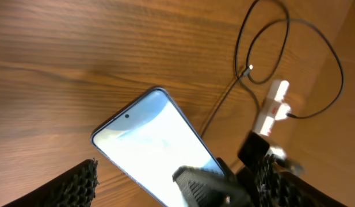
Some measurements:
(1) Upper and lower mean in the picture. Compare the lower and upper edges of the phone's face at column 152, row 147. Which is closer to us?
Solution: the upper edge
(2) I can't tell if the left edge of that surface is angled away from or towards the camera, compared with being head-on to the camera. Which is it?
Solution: towards the camera
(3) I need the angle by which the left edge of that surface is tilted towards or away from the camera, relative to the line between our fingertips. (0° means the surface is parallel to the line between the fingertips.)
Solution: towards the camera by 17°
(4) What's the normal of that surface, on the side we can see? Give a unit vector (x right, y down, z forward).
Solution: (0.32, 0.34, -0.88)
